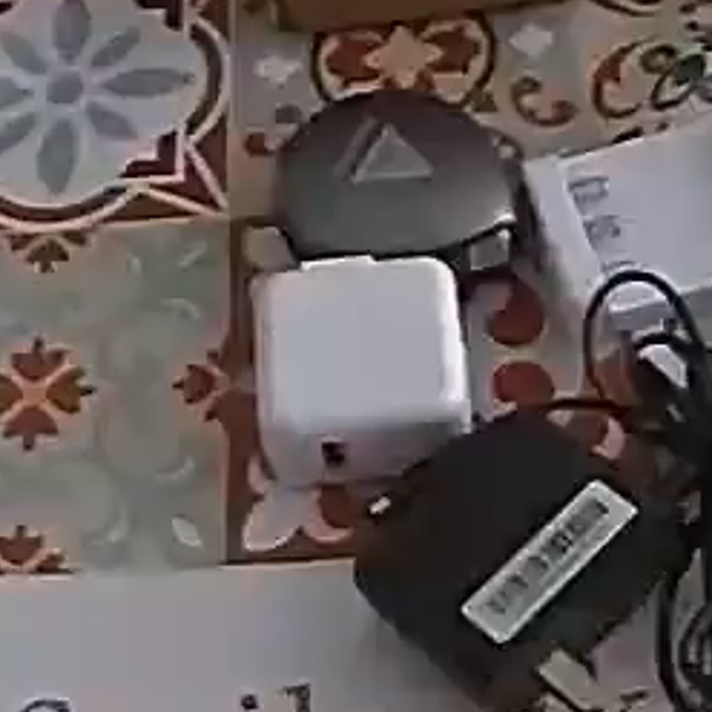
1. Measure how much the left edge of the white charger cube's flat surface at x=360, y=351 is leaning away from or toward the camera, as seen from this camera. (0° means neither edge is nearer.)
Away from the camera by 6 deg
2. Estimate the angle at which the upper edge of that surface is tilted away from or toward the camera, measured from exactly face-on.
Away from the camera by 32 deg
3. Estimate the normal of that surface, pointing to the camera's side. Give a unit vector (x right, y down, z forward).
(-0.09, -0.53, -0.84)
